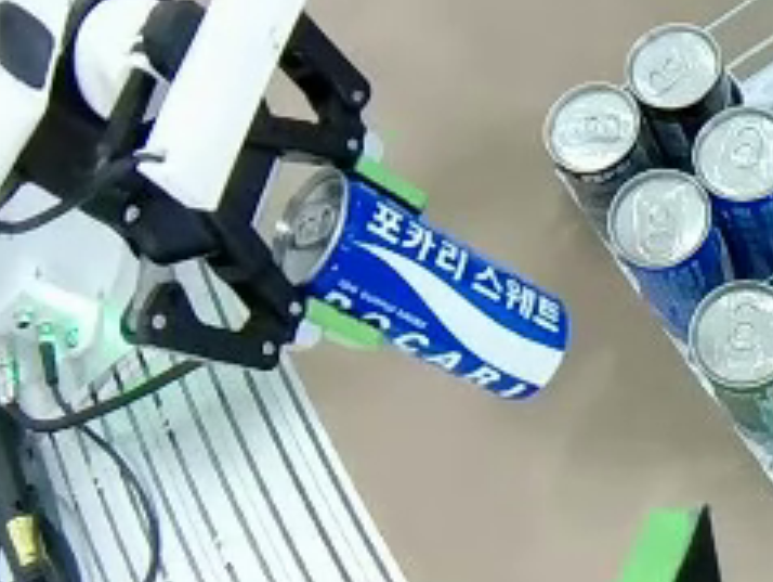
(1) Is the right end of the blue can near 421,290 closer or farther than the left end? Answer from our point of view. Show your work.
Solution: Ends: right 557,367; left 288,209
Axis, left to right (right, down, forward): x=0.75, y=0.41, z=0.52
Result: farther
